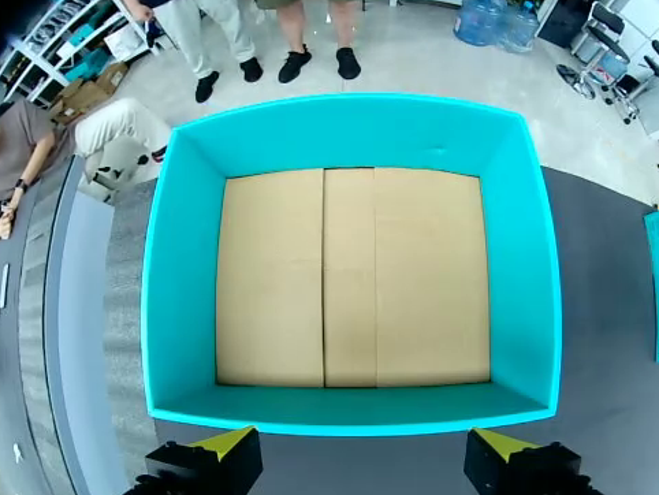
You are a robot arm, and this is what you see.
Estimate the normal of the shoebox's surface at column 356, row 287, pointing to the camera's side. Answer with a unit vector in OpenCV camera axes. [-0.10, -0.26, -0.96]
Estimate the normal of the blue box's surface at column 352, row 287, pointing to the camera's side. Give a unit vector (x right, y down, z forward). [-0.10, -0.26, -0.96]
